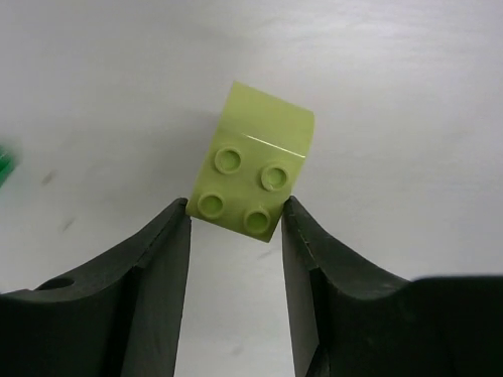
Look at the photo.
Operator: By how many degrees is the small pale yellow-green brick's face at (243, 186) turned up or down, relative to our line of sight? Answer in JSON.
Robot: {"direction": "down", "degrees": 14}
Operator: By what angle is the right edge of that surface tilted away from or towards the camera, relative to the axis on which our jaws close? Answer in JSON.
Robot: {"direction": "away", "degrees": 4}
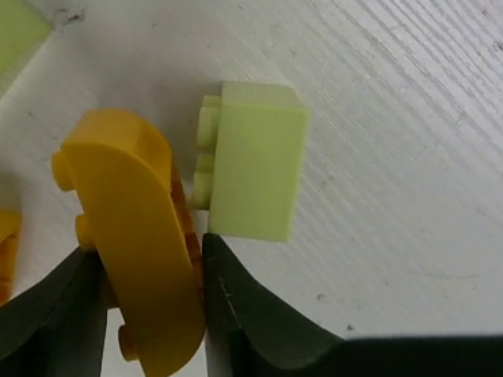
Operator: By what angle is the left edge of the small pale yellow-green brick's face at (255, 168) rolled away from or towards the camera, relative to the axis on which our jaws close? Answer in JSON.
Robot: {"direction": "away", "degrees": 4}
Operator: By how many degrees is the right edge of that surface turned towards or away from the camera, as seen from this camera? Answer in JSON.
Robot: {"direction": "away", "degrees": 4}
